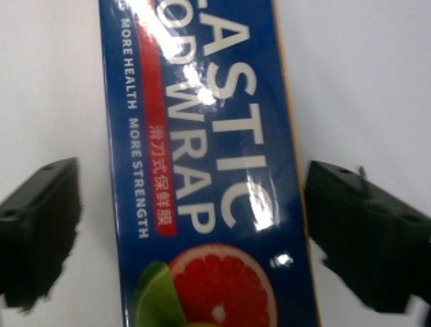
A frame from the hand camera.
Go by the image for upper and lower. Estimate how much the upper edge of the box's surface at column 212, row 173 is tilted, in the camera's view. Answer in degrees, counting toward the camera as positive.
-4
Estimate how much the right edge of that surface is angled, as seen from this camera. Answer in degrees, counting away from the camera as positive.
14
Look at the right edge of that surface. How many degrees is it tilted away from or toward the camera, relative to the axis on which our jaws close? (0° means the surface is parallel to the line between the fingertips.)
4° away from the camera.
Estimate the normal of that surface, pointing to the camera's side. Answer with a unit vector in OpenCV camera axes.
[0.26, -0.11, -0.96]
